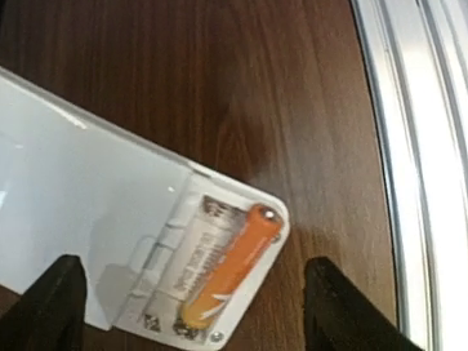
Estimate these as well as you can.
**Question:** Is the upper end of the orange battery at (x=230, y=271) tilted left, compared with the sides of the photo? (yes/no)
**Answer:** No

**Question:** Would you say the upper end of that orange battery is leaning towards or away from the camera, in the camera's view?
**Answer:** Towards

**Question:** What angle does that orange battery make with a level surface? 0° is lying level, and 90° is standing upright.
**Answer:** 14 degrees

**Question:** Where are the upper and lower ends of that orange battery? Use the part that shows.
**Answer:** (x=274, y=210) and (x=184, y=330)

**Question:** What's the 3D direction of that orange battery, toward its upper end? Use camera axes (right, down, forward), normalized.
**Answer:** (0.53, -0.82, -0.22)

